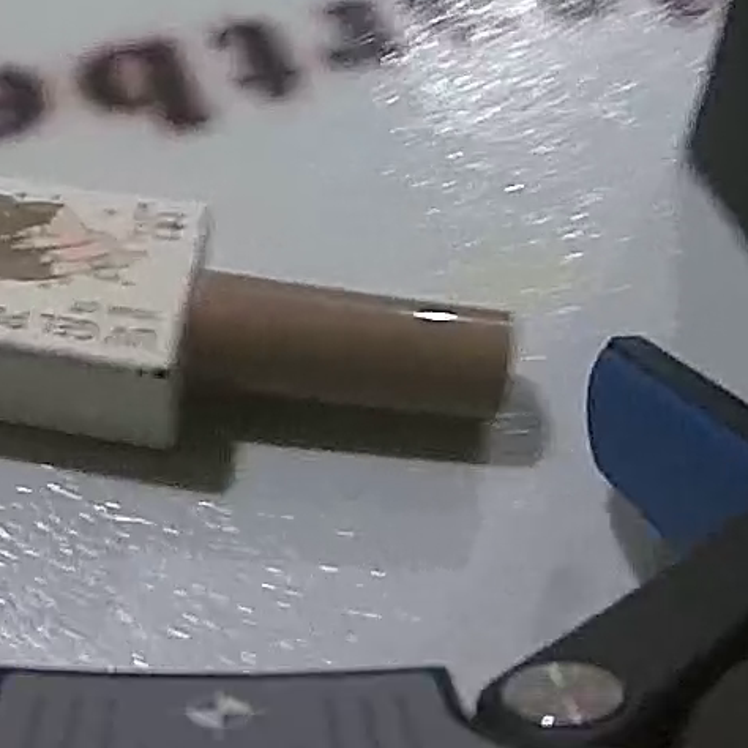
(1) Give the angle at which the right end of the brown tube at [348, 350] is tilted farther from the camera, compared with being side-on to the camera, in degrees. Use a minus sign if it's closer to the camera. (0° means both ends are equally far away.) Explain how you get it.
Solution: Ends: right [509, 374]; left [187, 322]
Axis, left to right (right, down, forward): (0.99, 0.16, 0.04)
Result: 1
